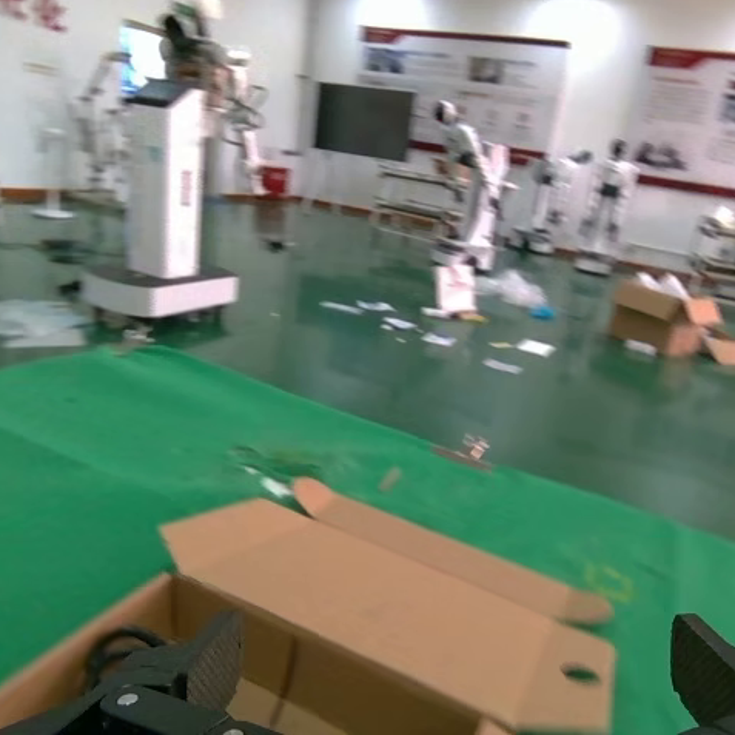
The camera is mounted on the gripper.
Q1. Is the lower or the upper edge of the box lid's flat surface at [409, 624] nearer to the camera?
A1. the lower edge

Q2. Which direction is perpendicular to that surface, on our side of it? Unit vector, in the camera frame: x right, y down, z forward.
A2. (0.26, -0.96, -0.06)

